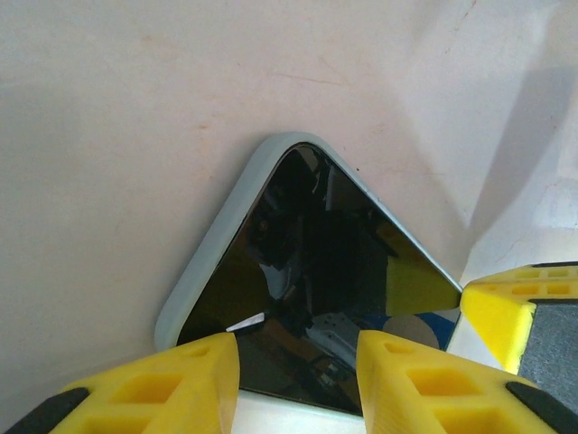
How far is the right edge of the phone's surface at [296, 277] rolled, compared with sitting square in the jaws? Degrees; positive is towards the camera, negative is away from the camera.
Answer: -39
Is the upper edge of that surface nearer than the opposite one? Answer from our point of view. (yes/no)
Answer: yes
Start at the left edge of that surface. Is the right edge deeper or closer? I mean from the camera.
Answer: deeper
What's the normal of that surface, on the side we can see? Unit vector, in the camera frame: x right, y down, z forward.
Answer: [0.61, 0.18, -0.77]
